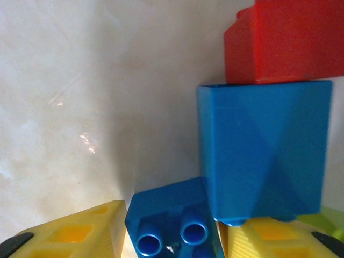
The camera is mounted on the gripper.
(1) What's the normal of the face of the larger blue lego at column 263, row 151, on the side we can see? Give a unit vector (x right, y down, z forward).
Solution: x=-0.02, y=0.19, z=-0.98
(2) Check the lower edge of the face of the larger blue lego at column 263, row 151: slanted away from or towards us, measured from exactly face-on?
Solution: Away from us
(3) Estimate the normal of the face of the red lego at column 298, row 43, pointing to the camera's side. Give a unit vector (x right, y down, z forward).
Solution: x=-0.01, y=0.19, z=-0.98
